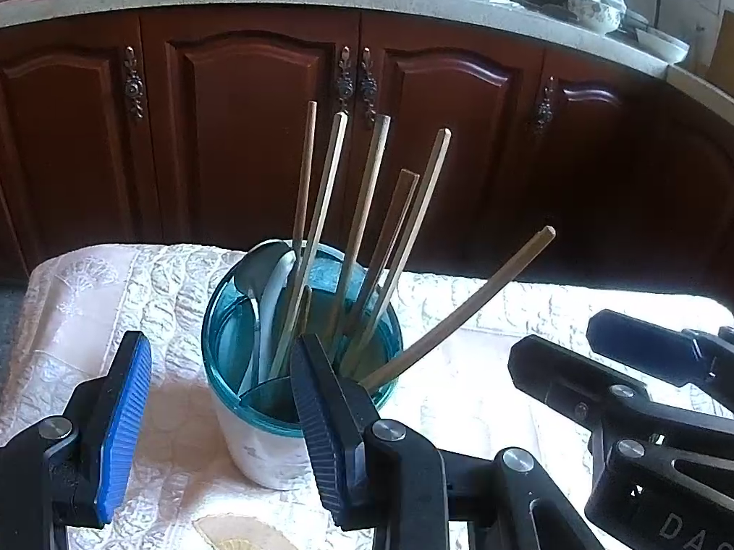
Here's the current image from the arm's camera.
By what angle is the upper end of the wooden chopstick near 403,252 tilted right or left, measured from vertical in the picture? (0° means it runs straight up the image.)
right by 22°

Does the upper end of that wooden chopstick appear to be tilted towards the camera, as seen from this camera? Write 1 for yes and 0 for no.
1

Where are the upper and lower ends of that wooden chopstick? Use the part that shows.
447,129 and 349,371

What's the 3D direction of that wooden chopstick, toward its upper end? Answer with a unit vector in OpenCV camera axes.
(0.35, -0.86, -0.38)

